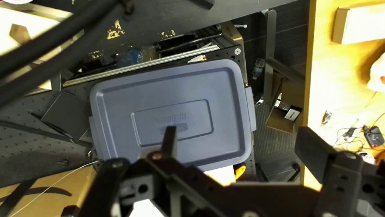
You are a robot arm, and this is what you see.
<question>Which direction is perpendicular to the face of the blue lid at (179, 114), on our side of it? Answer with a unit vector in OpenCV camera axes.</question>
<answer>x=0.01, y=0.30, z=-0.95</answer>
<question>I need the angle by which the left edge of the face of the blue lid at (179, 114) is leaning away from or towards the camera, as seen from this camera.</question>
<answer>Away by 3 degrees.</answer>
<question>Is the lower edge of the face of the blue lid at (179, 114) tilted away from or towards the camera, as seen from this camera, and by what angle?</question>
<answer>Away by 19 degrees.</answer>
